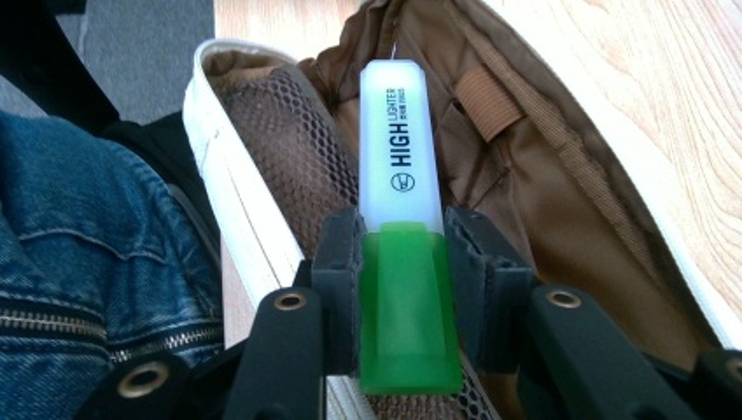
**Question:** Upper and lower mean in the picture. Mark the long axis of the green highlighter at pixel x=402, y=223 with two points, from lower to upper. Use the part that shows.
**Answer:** x=405, y=393 and x=399, y=58

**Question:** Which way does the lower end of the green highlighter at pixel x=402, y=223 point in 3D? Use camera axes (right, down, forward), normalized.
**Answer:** x=-0.03, y=0.85, z=-0.53

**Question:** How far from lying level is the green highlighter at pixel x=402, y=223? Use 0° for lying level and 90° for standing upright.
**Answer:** 15 deg

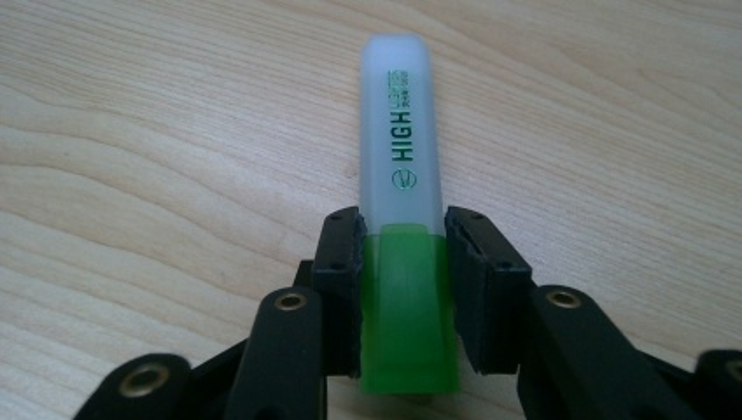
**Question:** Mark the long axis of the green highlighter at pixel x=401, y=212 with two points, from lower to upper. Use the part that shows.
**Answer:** x=405, y=392 and x=395, y=34

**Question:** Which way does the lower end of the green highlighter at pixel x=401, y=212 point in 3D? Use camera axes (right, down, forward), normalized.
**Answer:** x=-0.01, y=0.92, z=-0.39

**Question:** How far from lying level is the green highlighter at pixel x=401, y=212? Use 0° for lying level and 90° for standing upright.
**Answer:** 1 deg

